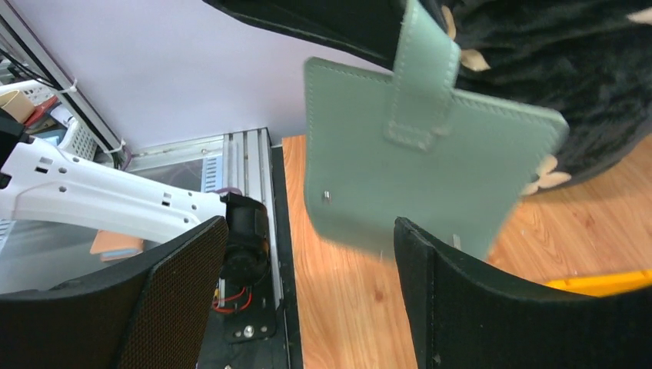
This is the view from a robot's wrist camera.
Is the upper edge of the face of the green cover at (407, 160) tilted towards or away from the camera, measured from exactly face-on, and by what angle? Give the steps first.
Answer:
Normal (right, down, forward): (-0.48, 0.58, -0.66)
Result: towards by 34°
